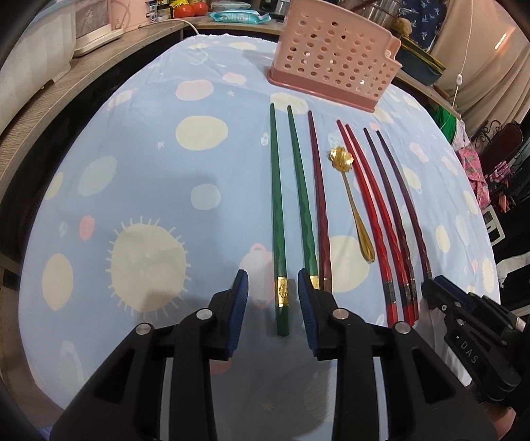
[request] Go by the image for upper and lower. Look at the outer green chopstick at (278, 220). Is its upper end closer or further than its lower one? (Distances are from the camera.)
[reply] Further.
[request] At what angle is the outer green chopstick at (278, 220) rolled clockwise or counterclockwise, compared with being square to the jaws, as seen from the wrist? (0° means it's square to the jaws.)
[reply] Counterclockwise by 2°.
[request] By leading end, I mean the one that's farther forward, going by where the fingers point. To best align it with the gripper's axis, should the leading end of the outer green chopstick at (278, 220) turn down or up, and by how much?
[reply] Turn it down by 48°.
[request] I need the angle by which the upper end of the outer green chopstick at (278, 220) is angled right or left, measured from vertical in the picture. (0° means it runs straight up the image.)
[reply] Left by 3°.
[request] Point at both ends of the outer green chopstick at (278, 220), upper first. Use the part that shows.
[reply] (271, 103) and (283, 336)
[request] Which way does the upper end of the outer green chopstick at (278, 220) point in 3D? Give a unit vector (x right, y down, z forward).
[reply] (-0.02, -0.90, 0.44)
